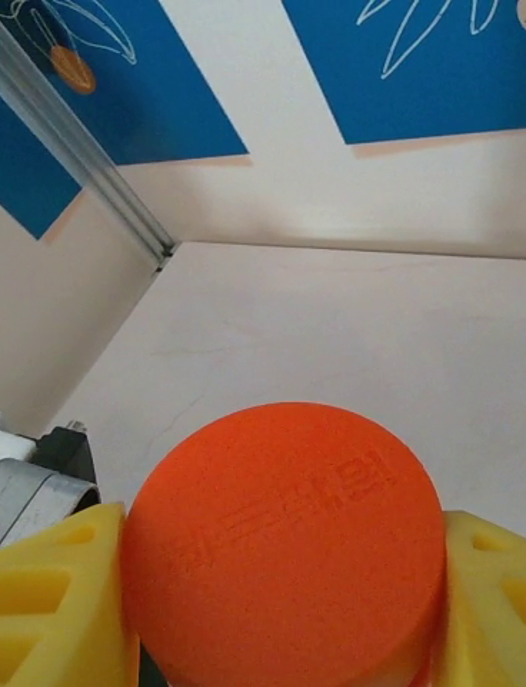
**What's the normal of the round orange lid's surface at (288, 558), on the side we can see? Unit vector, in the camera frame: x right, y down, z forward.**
[-0.10, -0.69, -0.72]

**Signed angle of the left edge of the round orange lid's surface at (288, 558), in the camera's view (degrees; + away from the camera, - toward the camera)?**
4

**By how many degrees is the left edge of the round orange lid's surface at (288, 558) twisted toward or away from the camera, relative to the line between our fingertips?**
Away by 5 degrees.

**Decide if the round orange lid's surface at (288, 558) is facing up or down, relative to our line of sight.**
Up.

